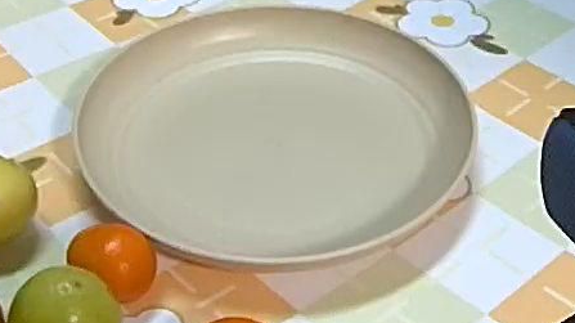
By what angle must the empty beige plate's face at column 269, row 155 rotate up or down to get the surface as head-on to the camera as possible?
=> Turn it down by 47°
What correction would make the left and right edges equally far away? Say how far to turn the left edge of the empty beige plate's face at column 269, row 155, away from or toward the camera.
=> 0°
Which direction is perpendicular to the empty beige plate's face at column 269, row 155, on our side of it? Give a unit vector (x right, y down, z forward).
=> (0.01, -0.72, -0.69)
